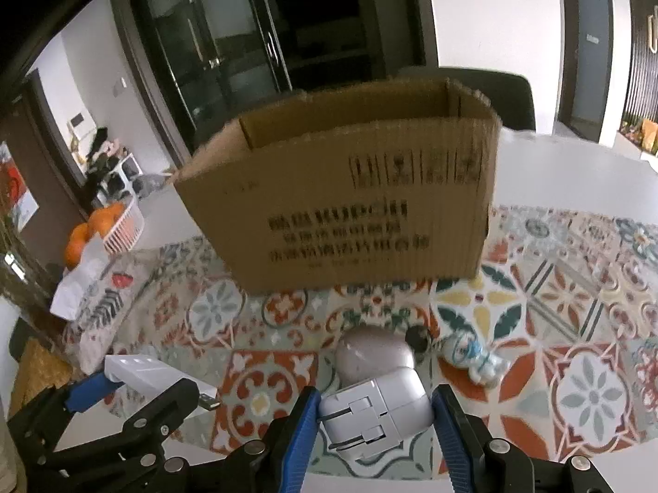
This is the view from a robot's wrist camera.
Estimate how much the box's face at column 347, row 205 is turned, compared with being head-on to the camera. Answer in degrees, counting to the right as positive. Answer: -6
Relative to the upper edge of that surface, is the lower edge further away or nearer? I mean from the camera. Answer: Further away.
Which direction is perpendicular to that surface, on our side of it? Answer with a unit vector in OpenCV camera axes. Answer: x=-0.12, y=0.71, z=-0.69
